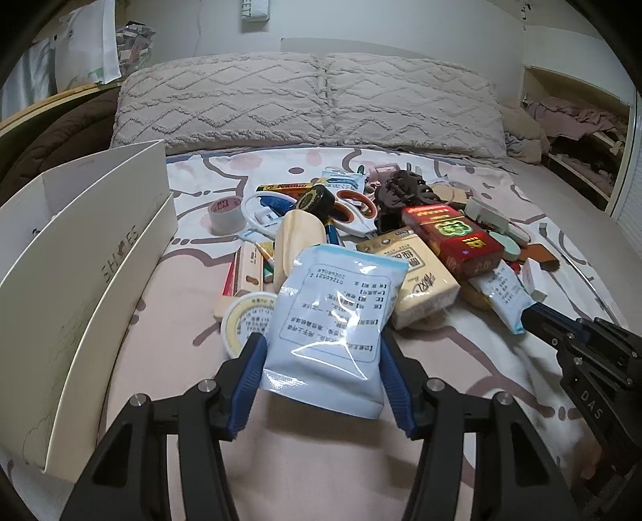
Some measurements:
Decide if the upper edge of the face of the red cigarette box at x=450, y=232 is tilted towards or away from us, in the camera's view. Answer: away from us
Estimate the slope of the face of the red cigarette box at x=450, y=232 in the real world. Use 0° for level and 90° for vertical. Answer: 8°
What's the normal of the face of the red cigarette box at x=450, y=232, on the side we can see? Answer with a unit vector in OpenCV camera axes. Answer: x=-0.13, y=-0.77, z=-0.62
